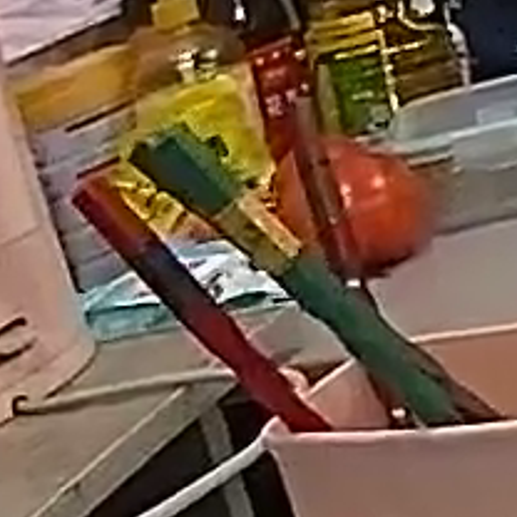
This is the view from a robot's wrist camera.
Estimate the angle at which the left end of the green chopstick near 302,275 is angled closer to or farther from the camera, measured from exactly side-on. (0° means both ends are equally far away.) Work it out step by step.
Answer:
Ends: left 148,128; right 459,423
Axis, right to left (right, down, forward): (-0.70, -0.65, -0.28)
Result: 18 degrees closer to the camera
